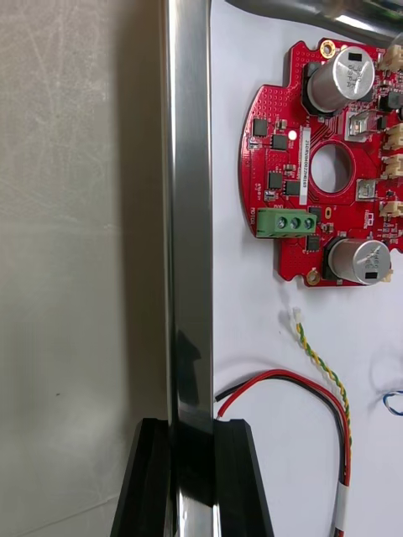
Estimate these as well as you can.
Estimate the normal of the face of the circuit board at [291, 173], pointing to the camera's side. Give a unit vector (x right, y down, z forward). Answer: (0.30, 0.13, -0.94)
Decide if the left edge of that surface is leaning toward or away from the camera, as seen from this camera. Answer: toward the camera
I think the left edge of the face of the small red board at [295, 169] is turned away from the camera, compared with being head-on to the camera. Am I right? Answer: no
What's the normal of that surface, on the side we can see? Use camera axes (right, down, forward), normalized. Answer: (0.30, 0.13, -0.95)
